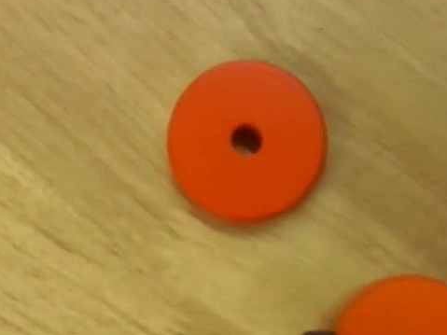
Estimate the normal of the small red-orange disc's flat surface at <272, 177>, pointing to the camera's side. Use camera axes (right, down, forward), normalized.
[-0.08, -0.06, -0.99]
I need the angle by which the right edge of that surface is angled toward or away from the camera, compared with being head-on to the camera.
1° toward the camera.
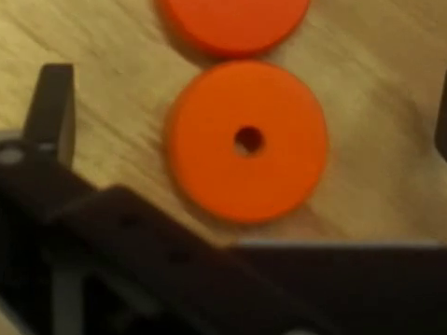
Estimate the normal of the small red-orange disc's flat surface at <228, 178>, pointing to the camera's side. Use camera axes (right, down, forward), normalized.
[0.21, 0.08, -0.97]
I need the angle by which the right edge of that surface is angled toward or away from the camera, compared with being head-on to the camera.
13° away from the camera.
